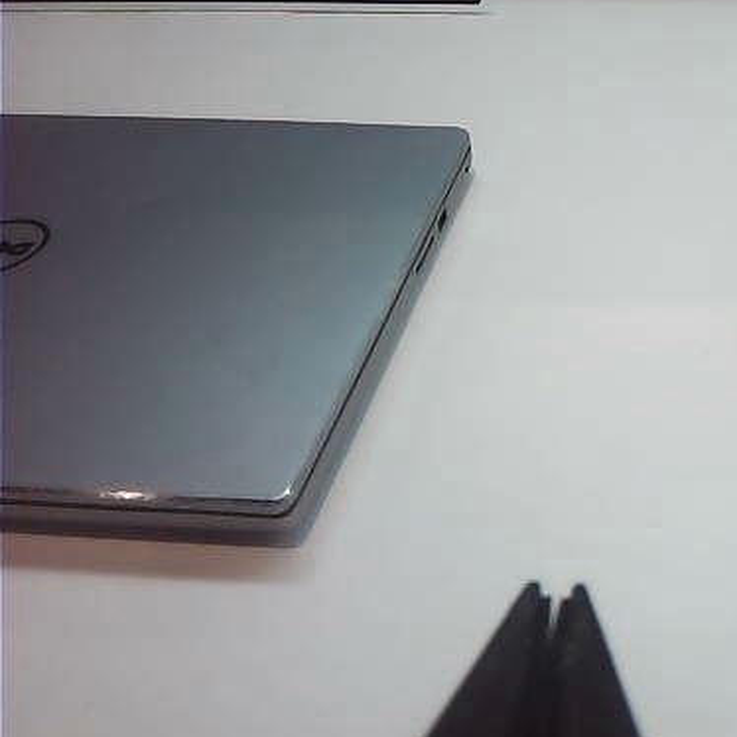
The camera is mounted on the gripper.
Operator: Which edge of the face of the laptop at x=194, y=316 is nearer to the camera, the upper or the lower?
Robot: Lower
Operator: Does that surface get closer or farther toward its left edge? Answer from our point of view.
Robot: Farther
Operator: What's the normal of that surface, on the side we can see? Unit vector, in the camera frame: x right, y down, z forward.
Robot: [-0.18, -0.74, -0.64]
